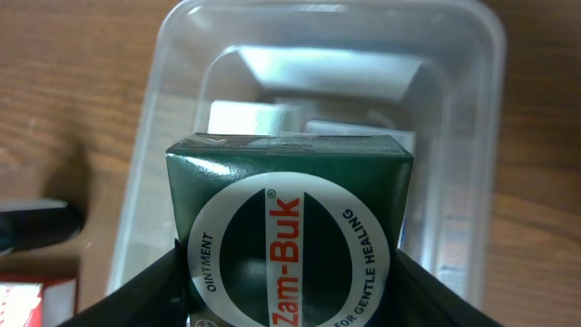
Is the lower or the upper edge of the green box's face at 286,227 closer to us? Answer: the upper edge
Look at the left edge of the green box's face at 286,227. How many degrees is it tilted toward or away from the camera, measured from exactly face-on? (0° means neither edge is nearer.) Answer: away from the camera by 5 degrees
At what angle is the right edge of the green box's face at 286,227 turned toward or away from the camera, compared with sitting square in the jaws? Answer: toward the camera by 4 degrees
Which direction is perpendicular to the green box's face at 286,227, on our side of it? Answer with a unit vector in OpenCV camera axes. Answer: (-0.07, 0.23, -0.97)
